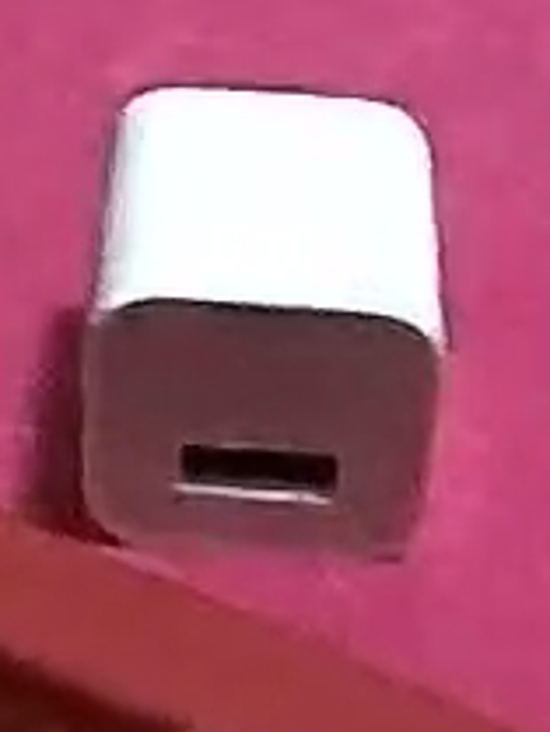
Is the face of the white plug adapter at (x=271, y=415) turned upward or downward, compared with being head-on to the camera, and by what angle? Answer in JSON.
{"direction": "down", "degrees": 40}

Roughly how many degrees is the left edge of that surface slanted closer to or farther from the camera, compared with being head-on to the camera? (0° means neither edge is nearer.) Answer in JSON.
{"direction": "farther", "degrees": 2}

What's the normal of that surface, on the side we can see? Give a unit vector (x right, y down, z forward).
(-0.02, 0.62, -0.78)

